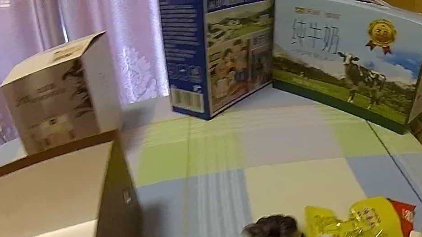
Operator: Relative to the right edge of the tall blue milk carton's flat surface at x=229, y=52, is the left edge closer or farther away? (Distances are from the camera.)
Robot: closer
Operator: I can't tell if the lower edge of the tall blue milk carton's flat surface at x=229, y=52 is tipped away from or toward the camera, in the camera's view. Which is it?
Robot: away
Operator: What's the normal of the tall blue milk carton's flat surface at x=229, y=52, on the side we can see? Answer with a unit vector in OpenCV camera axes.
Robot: [0.76, 0.24, -0.60]
